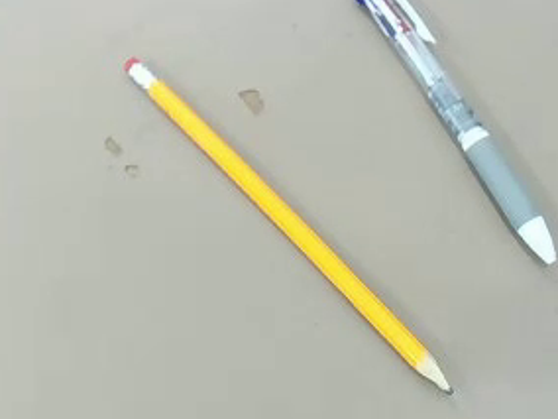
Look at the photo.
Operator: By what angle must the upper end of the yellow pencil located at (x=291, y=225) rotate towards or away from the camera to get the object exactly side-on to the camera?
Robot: turn it 21° towards the camera
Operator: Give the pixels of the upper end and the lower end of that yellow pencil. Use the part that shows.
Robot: (x=128, y=62) and (x=451, y=392)
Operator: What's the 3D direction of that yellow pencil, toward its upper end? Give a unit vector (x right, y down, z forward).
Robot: (-0.66, -0.67, 0.35)
